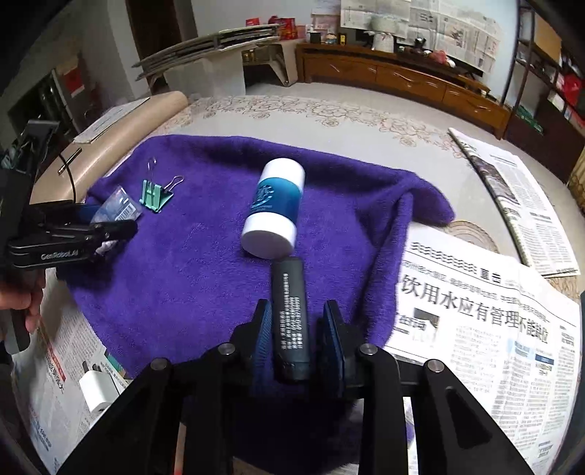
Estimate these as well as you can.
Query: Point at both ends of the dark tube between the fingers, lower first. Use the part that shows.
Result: 295,383 and 285,256
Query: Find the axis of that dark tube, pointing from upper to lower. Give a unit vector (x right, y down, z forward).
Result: (0.07, 0.81, -0.58)
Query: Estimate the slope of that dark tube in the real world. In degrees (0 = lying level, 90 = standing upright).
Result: 0 deg
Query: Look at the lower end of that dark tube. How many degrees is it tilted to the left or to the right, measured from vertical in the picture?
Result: right by 4 deg
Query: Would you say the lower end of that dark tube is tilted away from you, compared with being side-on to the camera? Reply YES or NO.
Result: NO
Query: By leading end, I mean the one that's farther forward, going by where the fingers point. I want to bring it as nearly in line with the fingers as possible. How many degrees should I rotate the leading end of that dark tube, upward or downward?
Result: turn it down by 42 deg
